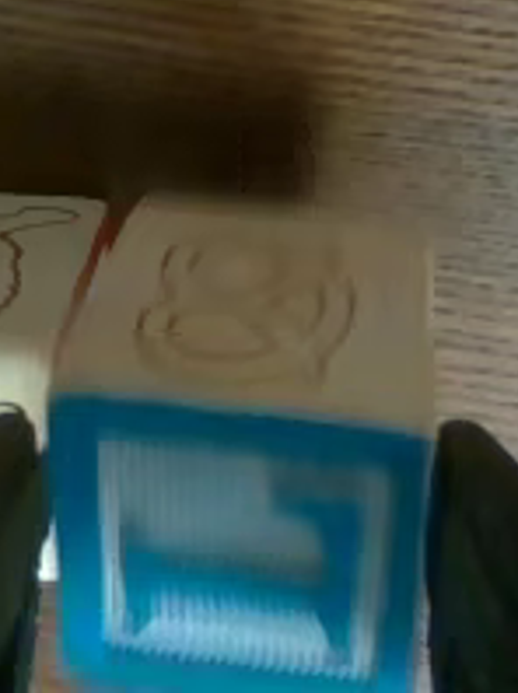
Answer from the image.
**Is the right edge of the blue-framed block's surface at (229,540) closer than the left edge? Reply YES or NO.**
YES

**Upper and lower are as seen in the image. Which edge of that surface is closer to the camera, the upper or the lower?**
upper

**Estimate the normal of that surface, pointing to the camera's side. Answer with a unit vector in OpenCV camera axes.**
[-0.14, 0.43, -0.89]

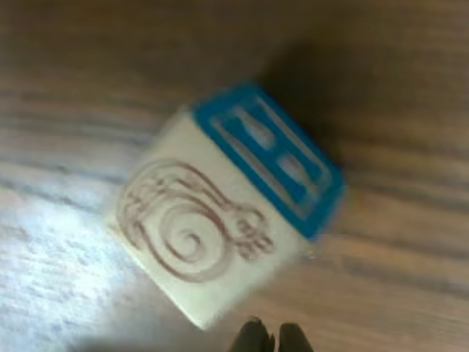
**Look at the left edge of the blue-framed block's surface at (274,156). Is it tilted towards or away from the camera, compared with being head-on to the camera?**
towards

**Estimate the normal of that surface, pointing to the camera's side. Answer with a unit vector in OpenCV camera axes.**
[0.62, -0.59, -0.51]

